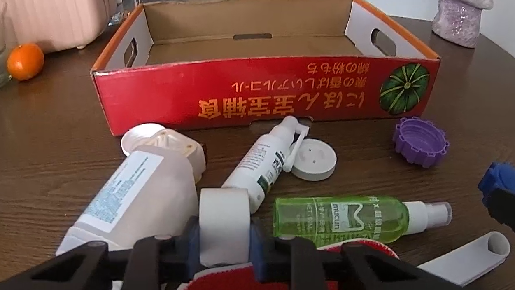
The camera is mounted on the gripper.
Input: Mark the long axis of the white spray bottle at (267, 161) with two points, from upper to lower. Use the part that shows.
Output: (299, 121) and (235, 200)
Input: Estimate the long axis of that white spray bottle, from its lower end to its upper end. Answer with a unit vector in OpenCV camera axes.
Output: x=0.47, y=-0.52, z=0.71
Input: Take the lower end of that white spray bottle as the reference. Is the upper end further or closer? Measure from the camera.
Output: Further
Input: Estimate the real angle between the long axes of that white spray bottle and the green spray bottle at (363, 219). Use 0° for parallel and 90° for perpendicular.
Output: 60°
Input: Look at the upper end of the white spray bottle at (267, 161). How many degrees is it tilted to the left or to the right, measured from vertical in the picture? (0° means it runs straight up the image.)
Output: Right by 39°
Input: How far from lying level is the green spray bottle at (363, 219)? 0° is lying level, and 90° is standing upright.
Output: 5°
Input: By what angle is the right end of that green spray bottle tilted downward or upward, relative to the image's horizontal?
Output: 0°
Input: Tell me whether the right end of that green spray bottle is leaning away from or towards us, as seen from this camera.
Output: Away
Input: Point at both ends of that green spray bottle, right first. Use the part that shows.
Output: (451, 216) and (272, 218)
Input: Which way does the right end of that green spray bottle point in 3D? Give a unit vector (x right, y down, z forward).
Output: x=0.99, y=0.06, z=0.08
